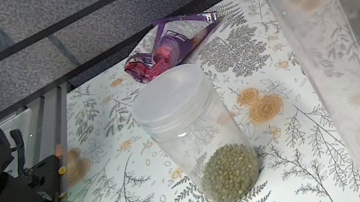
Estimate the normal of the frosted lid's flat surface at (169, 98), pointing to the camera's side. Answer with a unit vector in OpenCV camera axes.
(-0.51, -0.66, -0.56)
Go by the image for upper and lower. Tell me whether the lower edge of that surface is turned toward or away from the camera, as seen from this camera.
Toward.
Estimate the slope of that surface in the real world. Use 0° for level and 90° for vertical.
1°.
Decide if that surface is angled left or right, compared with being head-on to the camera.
Left.
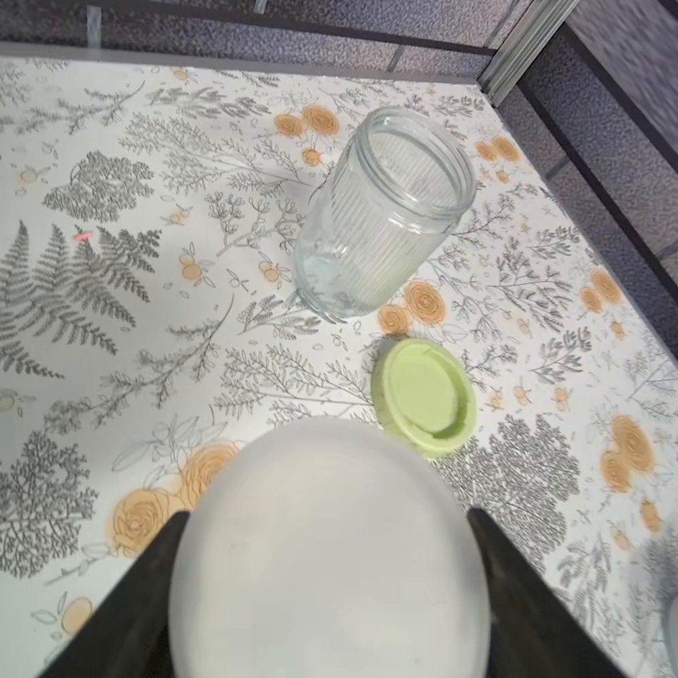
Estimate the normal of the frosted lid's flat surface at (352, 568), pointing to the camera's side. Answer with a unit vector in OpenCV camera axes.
(0.10, -0.52, -0.85)
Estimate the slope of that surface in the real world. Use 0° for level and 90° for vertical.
19°.
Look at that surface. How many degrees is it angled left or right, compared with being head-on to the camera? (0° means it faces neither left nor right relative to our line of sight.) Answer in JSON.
{"direction": "right", "degrees": 7}
